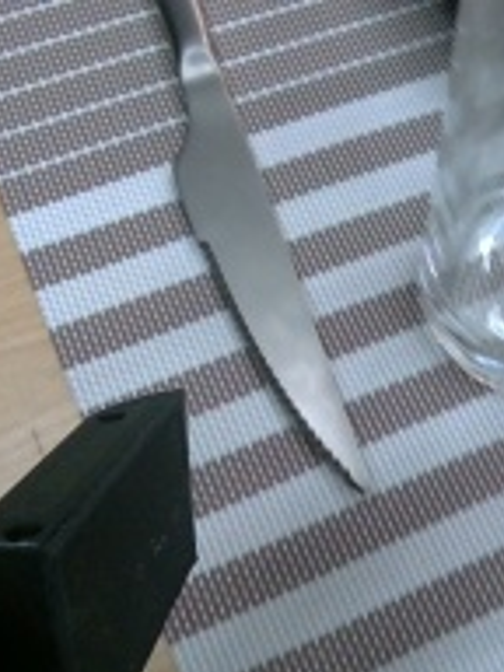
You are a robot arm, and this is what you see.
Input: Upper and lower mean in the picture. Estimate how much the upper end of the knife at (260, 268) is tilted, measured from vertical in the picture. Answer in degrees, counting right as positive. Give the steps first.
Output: Ends: upper (157, 2); lower (348, 498)
Result: -21
